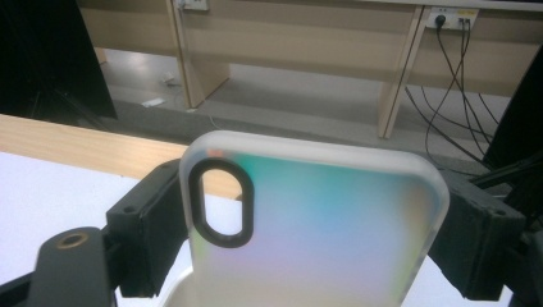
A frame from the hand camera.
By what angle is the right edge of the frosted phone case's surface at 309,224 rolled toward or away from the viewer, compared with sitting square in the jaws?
toward the viewer by 7°
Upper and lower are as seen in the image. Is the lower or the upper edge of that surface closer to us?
the upper edge
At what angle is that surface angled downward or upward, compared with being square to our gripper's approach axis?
downward by 8°
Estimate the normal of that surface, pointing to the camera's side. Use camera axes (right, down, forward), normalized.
[-0.12, 0.43, -0.90]
